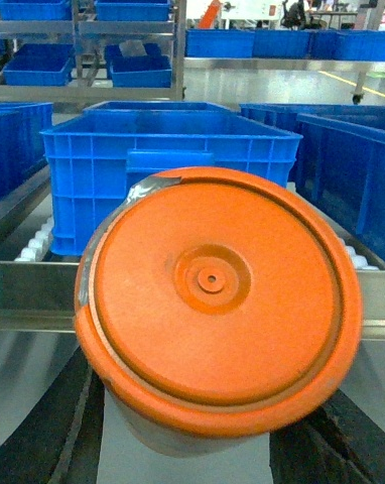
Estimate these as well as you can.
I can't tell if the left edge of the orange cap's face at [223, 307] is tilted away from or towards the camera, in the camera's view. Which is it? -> Towards the camera
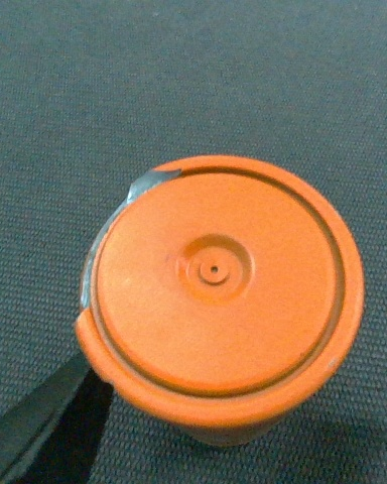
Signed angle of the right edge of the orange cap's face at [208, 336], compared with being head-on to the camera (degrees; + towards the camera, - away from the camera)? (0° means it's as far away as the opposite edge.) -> 4
